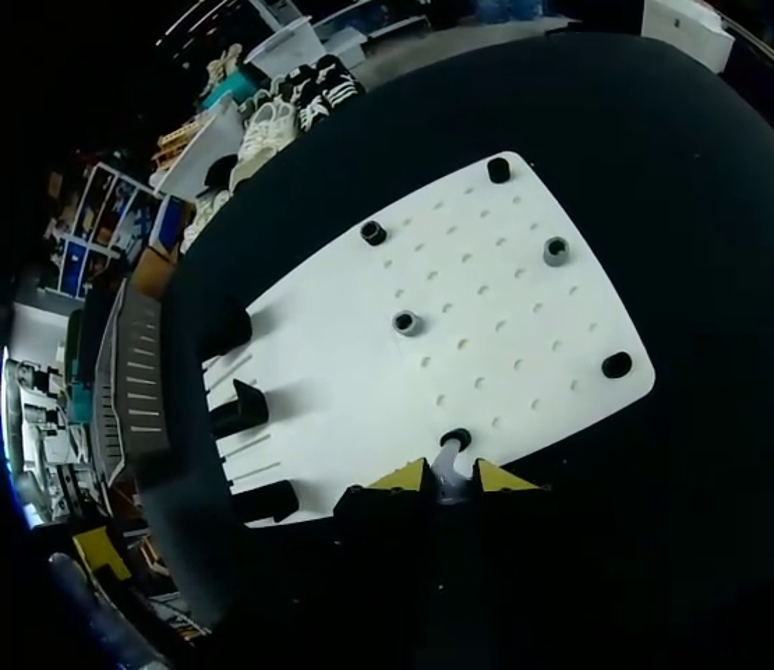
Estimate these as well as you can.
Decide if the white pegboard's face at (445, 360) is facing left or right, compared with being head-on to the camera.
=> left
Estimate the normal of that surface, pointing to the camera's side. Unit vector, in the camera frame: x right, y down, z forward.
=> [-0.44, -0.17, -0.88]
